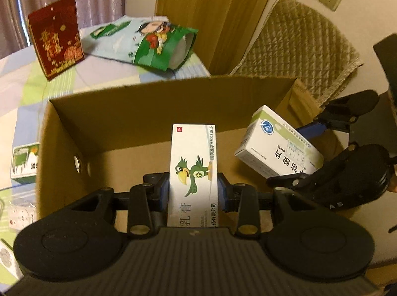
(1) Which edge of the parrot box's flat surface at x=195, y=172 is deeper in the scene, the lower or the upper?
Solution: The upper edge.
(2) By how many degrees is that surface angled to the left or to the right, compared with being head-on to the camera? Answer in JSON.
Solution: {"direction": "right", "degrees": 2}
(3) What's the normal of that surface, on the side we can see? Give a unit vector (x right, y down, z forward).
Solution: x=0.05, y=-0.40, z=-0.91
